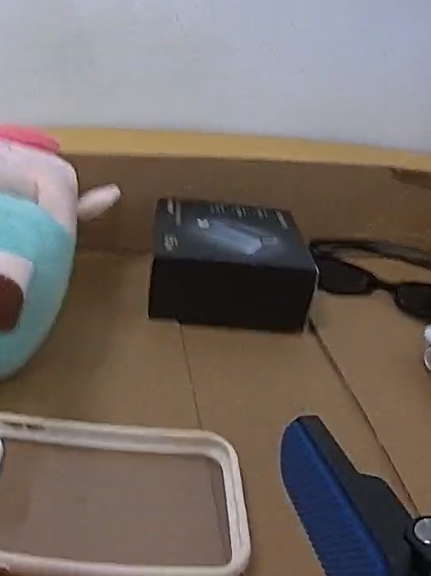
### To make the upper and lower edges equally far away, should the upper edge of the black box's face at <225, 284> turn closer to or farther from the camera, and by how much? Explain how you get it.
Normal (right, down, forward): [0.05, 0.46, -0.89]
Result: Turn it farther from the camera by 27°

